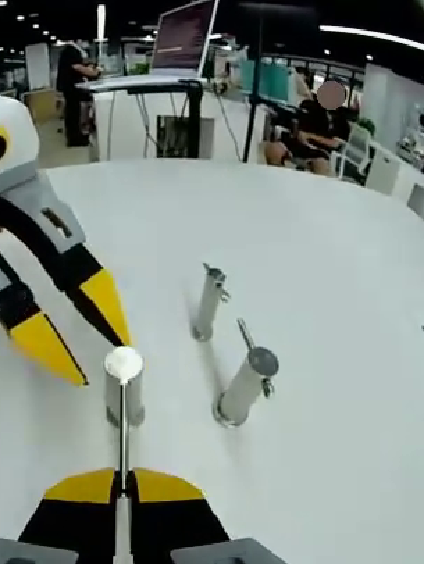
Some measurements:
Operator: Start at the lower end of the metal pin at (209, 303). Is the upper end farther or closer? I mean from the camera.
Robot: closer
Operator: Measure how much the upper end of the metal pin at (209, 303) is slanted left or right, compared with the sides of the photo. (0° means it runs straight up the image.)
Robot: 17 degrees right
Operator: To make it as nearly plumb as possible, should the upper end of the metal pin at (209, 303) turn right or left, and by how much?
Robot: turn it 2 degrees left
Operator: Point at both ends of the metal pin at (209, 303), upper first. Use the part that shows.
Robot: (220, 267) and (198, 340)
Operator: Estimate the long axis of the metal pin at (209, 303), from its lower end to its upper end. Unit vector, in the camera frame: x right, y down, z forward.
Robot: (0.22, -0.75, -0.63)
